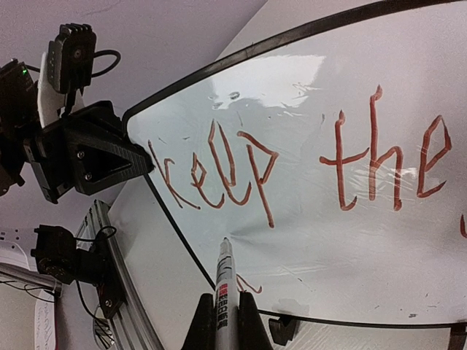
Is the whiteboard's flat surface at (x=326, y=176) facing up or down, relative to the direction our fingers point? Down
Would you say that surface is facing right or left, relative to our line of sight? Left
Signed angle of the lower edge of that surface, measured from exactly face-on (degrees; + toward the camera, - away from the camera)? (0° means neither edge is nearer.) -31
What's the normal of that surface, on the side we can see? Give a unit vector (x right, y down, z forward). x=-0.47, y=0.50, z=-0.72
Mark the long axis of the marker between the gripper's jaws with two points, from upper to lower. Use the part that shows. (x=225, y=238) and (x=227, y=349)
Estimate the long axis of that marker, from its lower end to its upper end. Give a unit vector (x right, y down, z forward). x=-0.03, y=-0.08, z=1.00
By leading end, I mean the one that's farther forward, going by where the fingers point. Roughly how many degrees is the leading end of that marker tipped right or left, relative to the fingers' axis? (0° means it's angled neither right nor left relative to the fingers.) Left by 1°
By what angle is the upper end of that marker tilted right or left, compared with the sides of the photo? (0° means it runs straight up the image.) Left by 1°
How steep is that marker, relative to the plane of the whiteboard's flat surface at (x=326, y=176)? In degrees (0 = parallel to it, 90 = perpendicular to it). 48°
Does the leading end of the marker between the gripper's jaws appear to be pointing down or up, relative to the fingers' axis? Down
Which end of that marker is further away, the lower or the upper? The upper end
